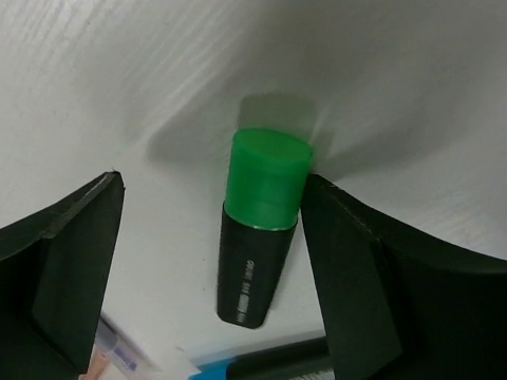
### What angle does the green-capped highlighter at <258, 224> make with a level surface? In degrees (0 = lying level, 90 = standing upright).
3 degrees

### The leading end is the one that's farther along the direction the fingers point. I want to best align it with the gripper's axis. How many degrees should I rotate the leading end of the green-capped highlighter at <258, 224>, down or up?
turn it down by 73 degrees

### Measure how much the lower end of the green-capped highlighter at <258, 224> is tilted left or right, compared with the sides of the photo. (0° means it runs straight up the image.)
left by 10 degrees

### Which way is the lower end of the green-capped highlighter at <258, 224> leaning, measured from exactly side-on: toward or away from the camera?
away from the camera

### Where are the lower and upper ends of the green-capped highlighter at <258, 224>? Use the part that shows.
<239, 325> and <274, 130>

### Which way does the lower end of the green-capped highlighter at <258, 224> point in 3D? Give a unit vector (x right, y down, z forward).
x=-0.13, y=0.76, z=0.64

